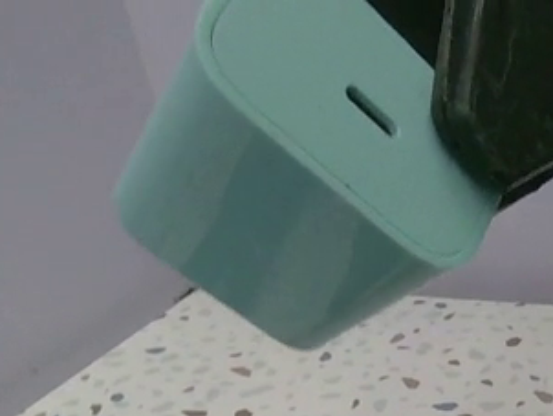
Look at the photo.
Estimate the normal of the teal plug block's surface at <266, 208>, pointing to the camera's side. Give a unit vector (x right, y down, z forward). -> x=-0.48, y=0.62, z=-0.63
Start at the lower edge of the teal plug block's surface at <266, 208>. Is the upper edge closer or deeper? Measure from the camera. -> closer
